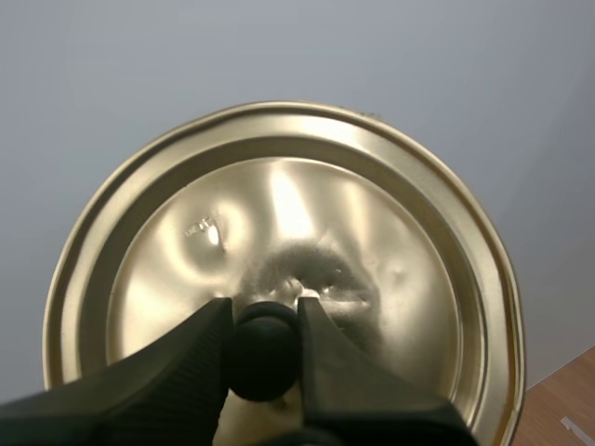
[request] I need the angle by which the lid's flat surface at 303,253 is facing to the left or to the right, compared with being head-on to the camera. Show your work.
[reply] Normal (right, down, forward): (-0.10, -0.05, -0.99)
Result: left by 5 degrees
